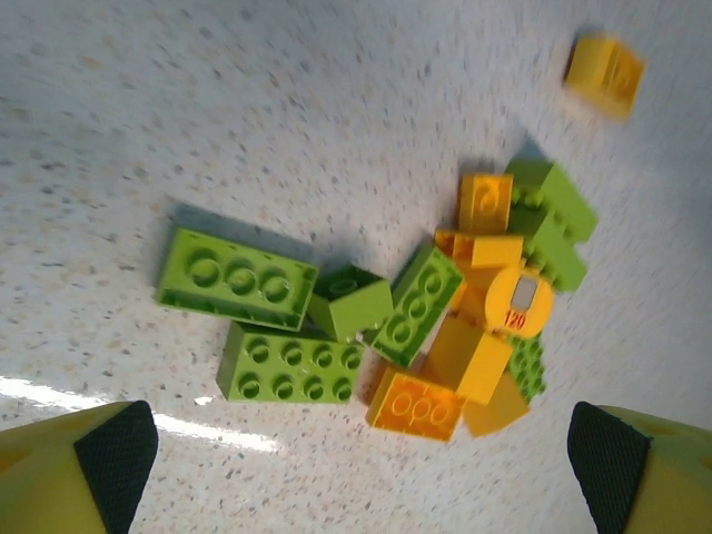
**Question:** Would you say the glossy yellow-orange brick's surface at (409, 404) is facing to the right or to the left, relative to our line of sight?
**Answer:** right

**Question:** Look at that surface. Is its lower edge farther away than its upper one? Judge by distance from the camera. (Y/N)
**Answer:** Y

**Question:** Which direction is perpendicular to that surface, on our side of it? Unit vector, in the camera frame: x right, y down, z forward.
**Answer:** x=0.53, y=0.21, z=-0.82

